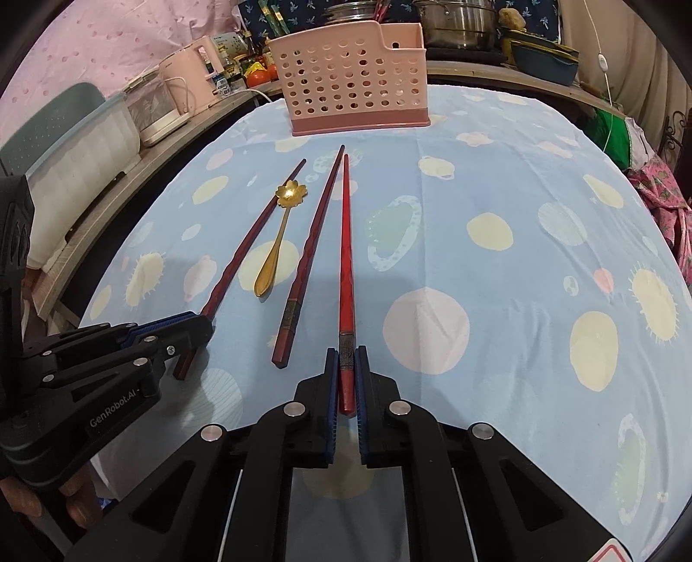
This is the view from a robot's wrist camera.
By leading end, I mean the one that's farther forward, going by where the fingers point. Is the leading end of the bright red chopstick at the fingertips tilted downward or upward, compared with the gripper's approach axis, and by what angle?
37 deg up

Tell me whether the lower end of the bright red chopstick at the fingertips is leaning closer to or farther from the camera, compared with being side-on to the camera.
Closer

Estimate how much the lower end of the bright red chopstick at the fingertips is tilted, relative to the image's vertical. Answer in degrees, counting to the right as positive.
0

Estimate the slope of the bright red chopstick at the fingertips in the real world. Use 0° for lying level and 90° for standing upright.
3 deg

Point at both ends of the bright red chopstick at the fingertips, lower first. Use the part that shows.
[347, 416] and [346, 154]

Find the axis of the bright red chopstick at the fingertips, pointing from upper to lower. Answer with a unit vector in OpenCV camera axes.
(0.00, 0.77, -0.64)

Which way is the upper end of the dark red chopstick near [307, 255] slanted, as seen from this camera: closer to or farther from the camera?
Farther

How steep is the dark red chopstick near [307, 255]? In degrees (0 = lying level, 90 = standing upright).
1 deg

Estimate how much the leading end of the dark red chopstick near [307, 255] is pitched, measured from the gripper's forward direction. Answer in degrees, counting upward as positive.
41

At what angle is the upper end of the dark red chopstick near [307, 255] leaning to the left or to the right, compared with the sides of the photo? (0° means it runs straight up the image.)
16 deg right

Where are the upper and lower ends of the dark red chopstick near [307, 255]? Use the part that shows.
[343, 145] and [278, 367]

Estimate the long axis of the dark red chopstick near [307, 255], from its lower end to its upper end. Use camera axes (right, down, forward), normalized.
(0.13, -0.80, 0.58)

